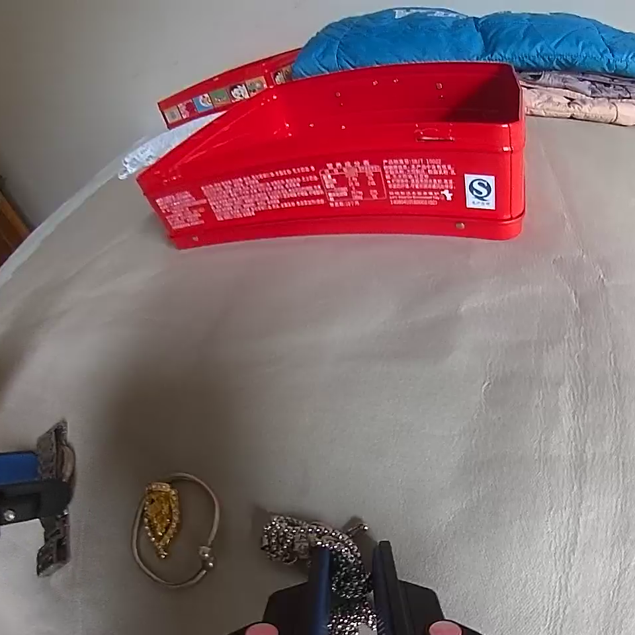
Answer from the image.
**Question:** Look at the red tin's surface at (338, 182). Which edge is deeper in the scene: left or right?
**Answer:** Left

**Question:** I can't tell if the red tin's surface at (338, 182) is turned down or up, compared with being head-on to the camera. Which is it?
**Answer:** Down

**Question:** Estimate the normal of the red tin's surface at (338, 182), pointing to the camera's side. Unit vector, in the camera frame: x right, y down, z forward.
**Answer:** x=-0.34, y=0.69, z=-0.64

